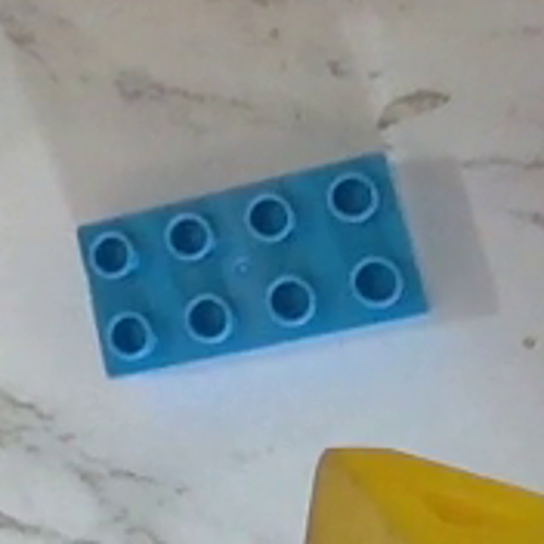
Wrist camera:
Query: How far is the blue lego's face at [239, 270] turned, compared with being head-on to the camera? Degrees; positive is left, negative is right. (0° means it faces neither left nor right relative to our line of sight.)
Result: 11
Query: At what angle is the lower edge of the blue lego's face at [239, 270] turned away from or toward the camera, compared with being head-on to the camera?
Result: Toward by 1 deg
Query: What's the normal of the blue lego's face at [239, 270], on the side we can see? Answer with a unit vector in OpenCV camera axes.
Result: x=-0.16, y=-0.02, z=-0.99
